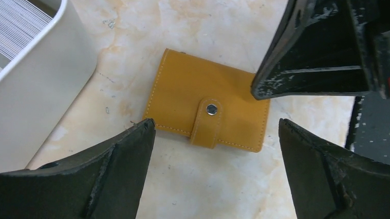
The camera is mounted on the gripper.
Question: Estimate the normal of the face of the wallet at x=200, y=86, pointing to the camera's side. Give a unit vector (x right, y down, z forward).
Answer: [0.07, -0.16, -0.98]

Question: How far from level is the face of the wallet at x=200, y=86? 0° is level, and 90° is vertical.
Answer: 6 deg

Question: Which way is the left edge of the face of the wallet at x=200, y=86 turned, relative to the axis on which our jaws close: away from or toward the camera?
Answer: toward the camera

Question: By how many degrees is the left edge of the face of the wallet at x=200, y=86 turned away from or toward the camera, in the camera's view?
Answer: toward the camera by 6 deg

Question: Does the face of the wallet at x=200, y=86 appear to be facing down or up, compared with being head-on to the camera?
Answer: up

